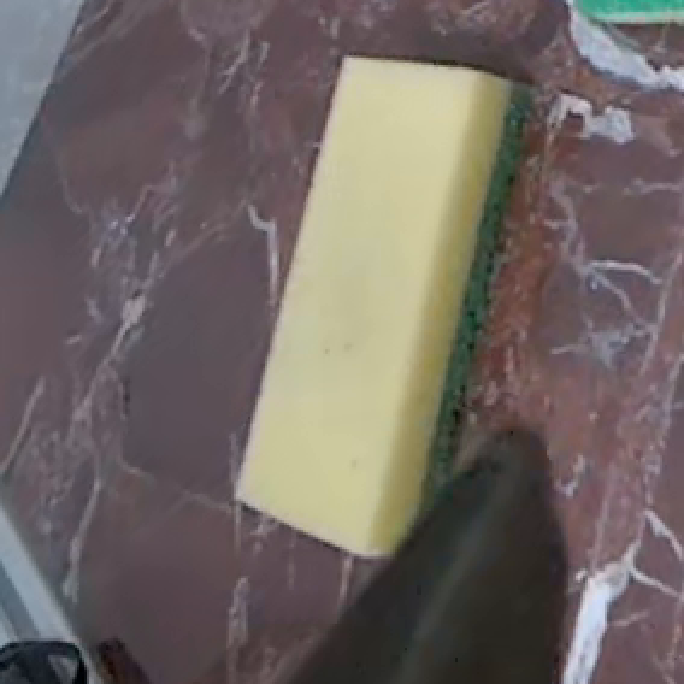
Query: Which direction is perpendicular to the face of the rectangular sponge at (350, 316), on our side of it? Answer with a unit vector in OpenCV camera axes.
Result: (-0.81, -0.10, -0.58)
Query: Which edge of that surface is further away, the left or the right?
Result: Left
